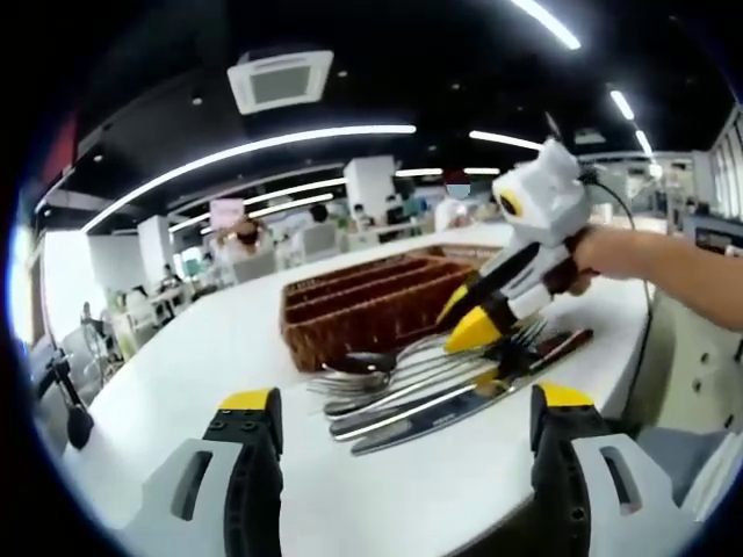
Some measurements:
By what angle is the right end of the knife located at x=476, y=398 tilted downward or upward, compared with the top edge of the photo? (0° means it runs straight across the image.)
24 degrees up
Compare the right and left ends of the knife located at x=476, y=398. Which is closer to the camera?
left
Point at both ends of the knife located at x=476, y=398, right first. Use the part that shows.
x=592, y=331 and x=348, y=440
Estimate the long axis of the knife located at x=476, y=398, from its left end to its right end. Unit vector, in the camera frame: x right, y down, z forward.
(0.97, -0.24, 0.10)
